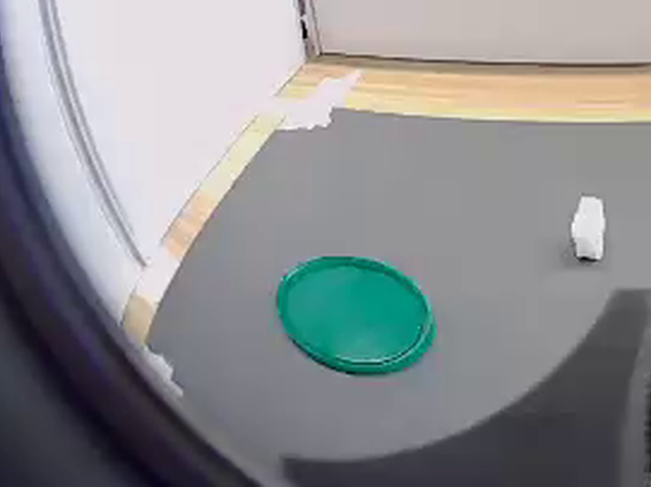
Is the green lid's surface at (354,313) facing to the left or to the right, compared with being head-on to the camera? to the left
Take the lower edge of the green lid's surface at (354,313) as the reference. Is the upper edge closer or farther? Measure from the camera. farther
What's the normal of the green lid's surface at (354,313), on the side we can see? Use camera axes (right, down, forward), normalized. x=-0.26, y=-0.75, z=-0.61
